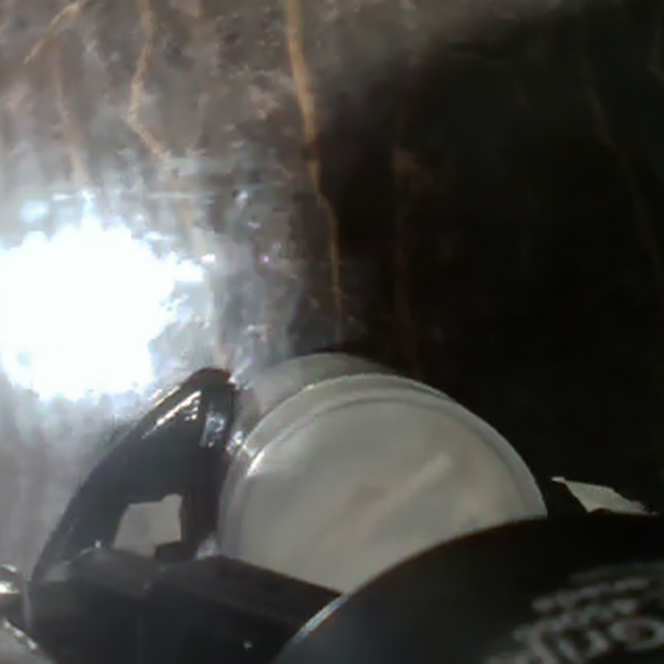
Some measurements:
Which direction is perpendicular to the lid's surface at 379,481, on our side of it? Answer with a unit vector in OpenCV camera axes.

(0.14, 0.24, -0.96)

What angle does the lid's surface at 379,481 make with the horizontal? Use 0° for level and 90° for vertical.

10°

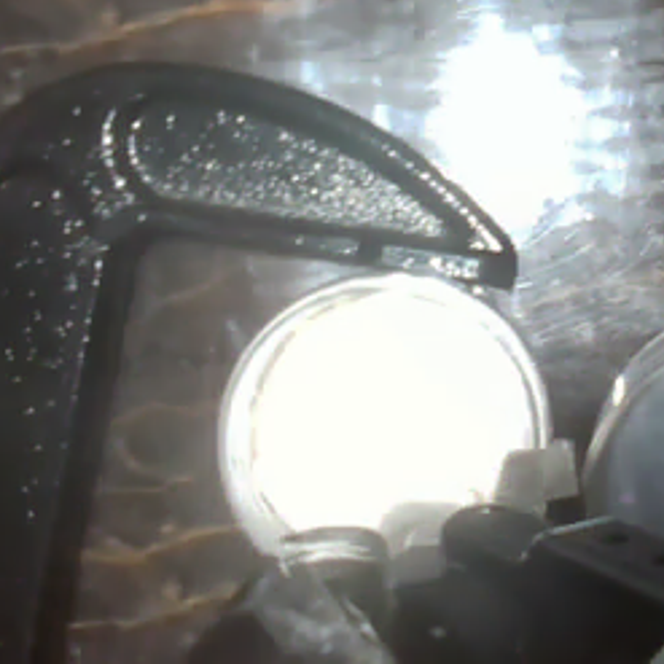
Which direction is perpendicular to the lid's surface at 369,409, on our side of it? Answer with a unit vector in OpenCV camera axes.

(-0.13, -0.07, -0.99)

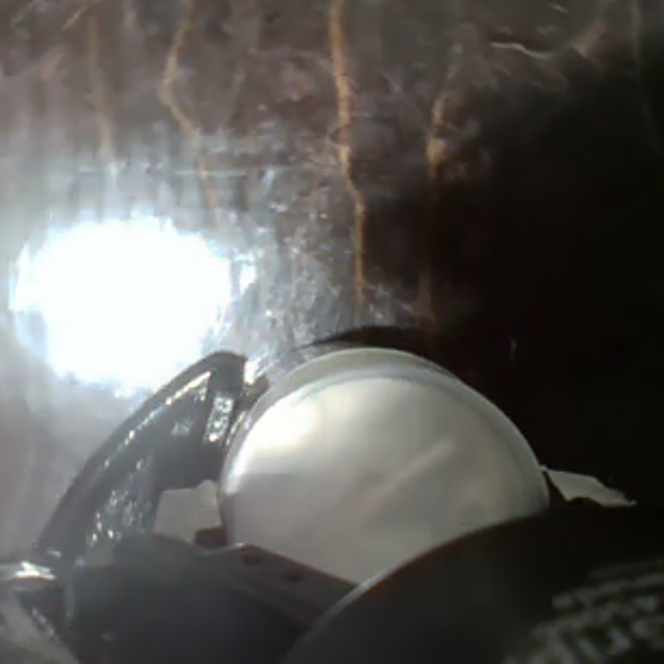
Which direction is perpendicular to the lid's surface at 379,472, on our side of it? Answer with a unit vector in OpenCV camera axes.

(-0.01, 0.10, -1.00)

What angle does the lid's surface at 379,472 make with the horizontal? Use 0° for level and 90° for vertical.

6°

